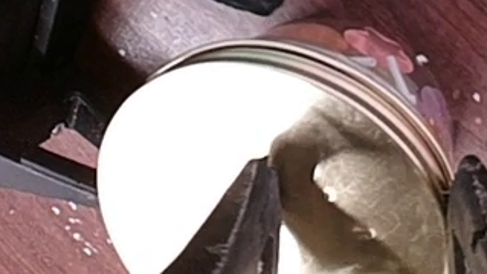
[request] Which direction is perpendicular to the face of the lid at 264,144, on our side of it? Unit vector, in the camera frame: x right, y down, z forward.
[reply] x=-0.37, y=0.43, z=-0.82
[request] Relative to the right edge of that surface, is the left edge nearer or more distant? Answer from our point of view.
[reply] more distant
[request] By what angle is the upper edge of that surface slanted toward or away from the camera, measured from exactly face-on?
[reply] 28 degrees toward
